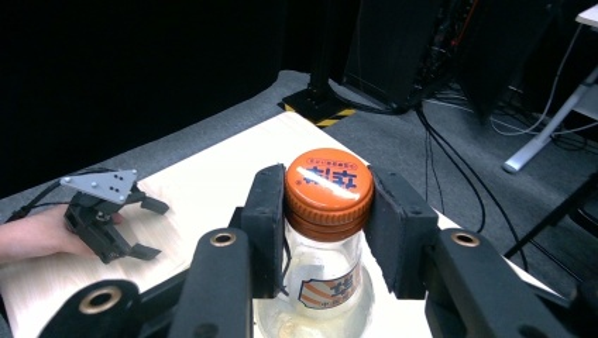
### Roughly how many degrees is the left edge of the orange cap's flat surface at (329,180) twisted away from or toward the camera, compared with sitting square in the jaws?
0 degrees

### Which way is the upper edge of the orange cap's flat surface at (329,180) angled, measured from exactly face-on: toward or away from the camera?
away

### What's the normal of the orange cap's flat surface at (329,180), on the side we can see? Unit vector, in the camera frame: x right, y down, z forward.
(0.01, -0.74, -0.67)

